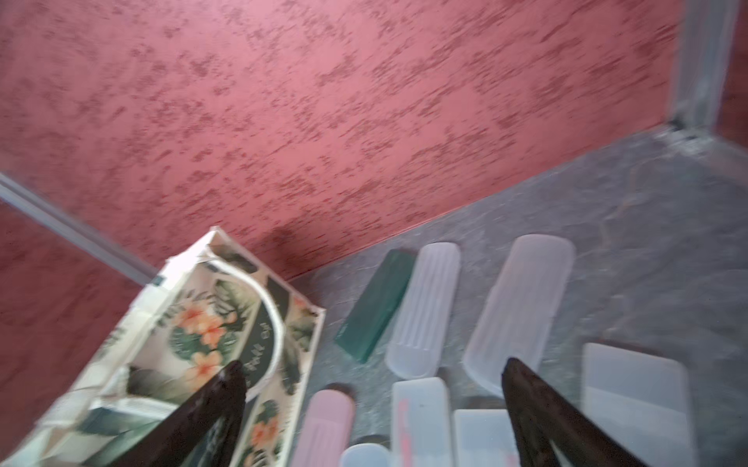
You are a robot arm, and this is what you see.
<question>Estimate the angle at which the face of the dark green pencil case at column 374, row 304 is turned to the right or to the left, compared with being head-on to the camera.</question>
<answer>Left by 30°</answer>
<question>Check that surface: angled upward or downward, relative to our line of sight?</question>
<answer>Up</answer>
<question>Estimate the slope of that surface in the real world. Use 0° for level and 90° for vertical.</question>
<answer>5°</answer>
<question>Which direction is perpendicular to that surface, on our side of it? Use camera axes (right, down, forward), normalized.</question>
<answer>(-0.45, -0.63, -0.63)</answer>
